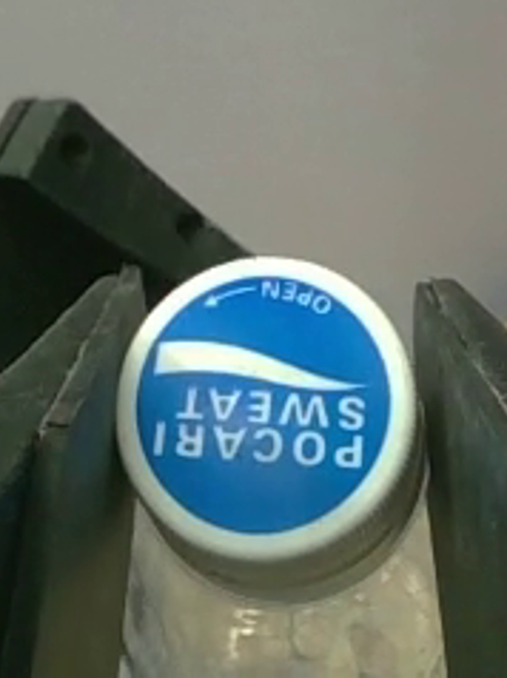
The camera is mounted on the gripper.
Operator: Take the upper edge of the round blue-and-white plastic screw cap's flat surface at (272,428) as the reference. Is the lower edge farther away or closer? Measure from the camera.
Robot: Closer.
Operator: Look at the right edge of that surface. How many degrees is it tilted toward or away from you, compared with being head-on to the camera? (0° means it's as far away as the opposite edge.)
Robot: Toward me by 6°.
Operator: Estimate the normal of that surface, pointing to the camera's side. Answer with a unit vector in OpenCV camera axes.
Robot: x=-0.12, y=-0.29, z=-0.95
